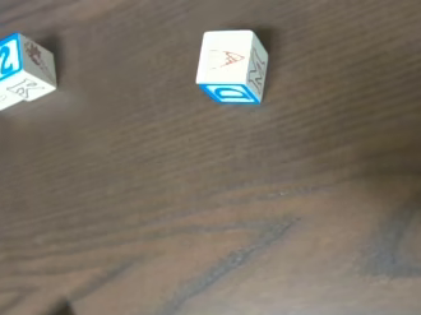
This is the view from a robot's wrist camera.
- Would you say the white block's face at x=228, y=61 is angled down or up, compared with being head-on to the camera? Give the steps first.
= Normal (right, down, forward): x=-0.40, y=-0.21, z=-0.89
Result: up
